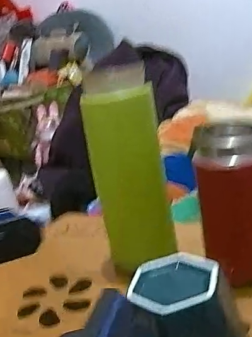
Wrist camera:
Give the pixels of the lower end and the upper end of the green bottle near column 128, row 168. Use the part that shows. column 148, row 270 and column 112, row 66
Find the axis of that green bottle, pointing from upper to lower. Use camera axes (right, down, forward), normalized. x=0.17, y=0.94, z=0.28
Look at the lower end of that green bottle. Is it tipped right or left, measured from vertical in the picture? Right
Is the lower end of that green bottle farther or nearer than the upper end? Farther
